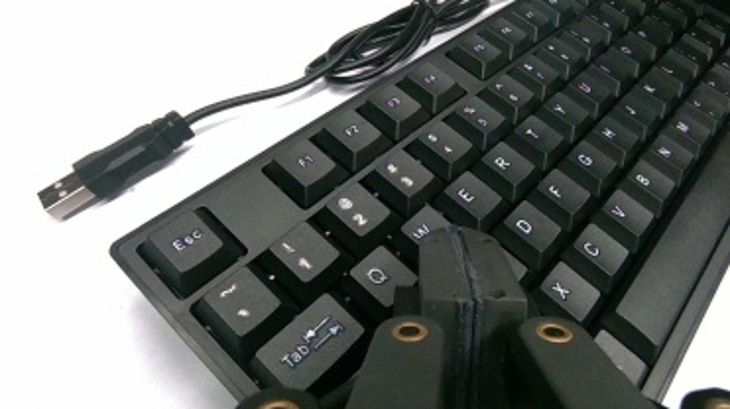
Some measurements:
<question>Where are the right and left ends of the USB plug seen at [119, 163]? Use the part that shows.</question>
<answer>[183, 121] and [47, 210]</answer>
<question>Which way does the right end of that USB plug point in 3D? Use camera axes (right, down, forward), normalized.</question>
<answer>[0.70, -0.63, 0.33]</answer>
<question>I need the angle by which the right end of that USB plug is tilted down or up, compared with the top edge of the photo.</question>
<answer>33° up</answer>
